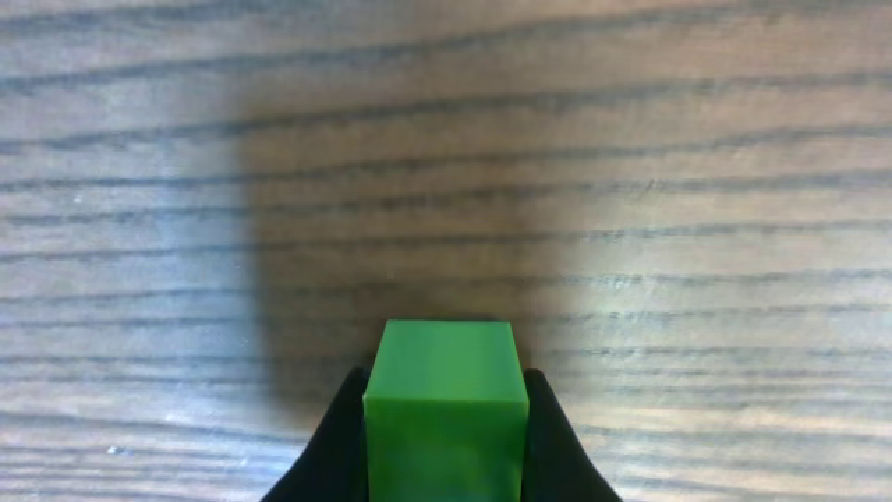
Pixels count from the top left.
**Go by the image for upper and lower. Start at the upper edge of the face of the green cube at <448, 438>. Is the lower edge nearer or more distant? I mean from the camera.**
More distant.

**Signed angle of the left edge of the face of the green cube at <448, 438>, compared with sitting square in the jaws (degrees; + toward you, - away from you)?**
0

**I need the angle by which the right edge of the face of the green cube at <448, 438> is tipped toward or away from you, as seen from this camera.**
Toward me by 1°.

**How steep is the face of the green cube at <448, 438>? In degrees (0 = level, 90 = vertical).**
3°.

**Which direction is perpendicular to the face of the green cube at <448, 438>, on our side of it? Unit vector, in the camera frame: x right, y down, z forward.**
x=-0.01, y=0.25, z=-0.97

